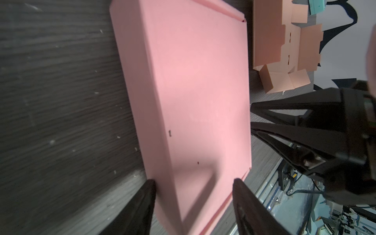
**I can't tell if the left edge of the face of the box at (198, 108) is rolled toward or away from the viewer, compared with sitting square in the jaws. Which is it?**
Toward the viewer.

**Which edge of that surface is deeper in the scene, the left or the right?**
The right edge.

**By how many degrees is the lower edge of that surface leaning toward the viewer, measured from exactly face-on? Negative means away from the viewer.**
-2

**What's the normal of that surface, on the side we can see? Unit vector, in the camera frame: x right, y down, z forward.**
x=0.64, y=0.07, z=-0.76

